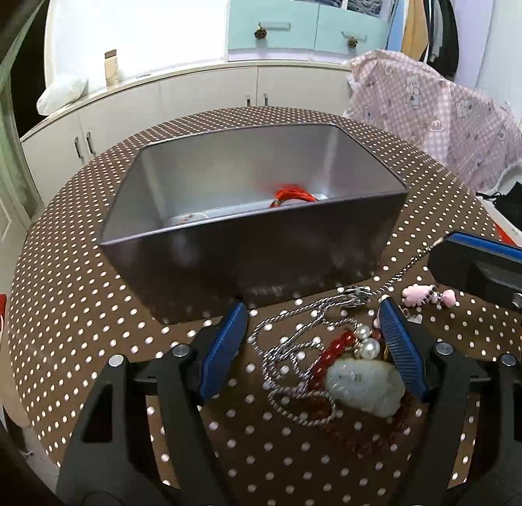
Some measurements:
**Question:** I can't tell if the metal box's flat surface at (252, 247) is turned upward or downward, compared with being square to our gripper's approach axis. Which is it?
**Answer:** down

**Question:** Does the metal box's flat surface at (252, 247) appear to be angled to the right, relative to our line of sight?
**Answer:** yes

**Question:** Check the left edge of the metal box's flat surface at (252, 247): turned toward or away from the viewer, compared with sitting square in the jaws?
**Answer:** toward

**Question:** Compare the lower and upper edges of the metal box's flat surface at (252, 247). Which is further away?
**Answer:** lower

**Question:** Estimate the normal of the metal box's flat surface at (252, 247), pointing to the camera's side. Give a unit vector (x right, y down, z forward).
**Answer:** x=0.21, y=0.72, z=-0.66

